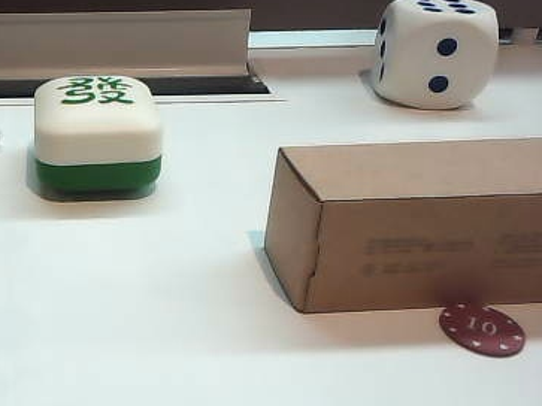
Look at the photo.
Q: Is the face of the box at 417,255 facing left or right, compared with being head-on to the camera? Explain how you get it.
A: Normal (right, down, forward): [0.30, 0.46, -0.83]
Result: right
